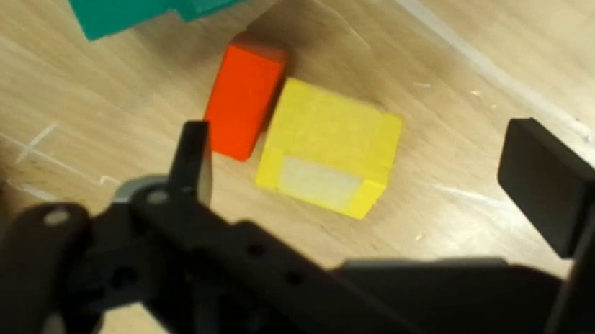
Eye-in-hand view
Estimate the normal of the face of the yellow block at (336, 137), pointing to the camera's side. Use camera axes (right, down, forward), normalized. [0.04, -0.05, -1.00]
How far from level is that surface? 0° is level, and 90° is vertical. 26 deg
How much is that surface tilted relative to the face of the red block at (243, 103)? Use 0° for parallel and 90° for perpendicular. 27 deg
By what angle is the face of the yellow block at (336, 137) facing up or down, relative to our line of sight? up by 6 deg
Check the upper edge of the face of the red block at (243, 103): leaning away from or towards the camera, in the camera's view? towards the camera
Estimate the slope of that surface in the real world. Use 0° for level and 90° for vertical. 1 deg
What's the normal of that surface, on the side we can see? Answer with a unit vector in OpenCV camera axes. [-0.07, 0.39, -0.92]
